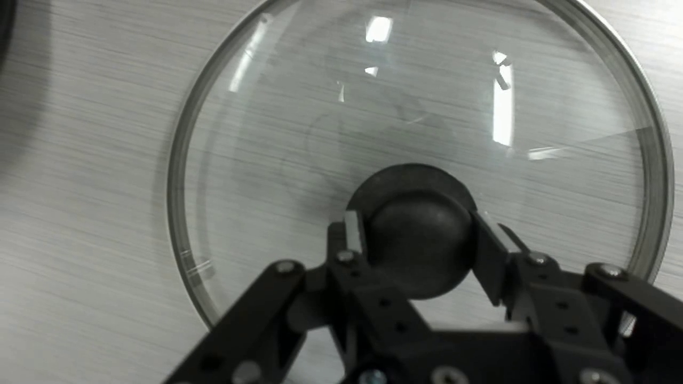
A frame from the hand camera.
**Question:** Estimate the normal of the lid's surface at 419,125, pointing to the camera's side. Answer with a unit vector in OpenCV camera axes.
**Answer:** x=-0.16, y=0.20, z=-0.97

